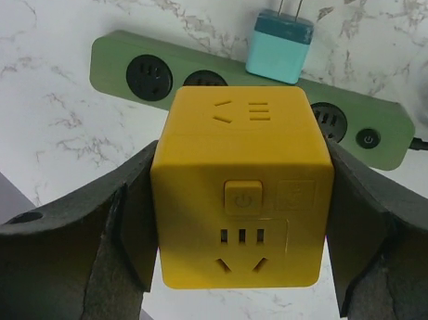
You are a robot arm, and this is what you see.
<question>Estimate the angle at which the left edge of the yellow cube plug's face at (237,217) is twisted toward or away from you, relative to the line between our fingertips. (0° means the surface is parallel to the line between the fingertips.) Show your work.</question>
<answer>Normal (right, down, forward): [-0.05, 0.52, -0.85]
Line between the fingertips: [1.00, 0.00, -0.10]
Result: toward by 2°</answer>
